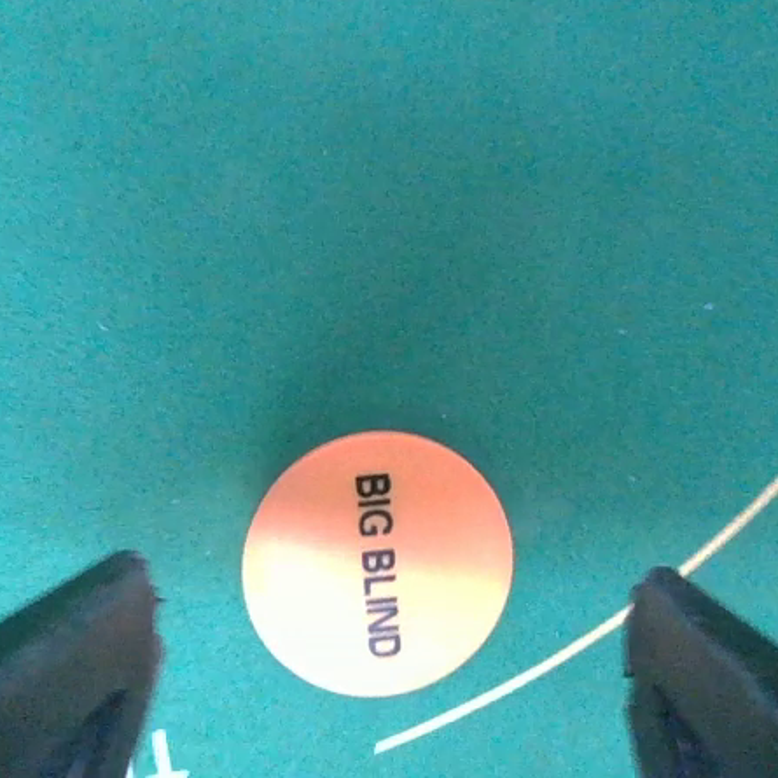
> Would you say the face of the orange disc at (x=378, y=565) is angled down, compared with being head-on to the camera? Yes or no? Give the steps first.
Normal (right, down, forward): (0.10, 0.15, -0.98)
Result: yes
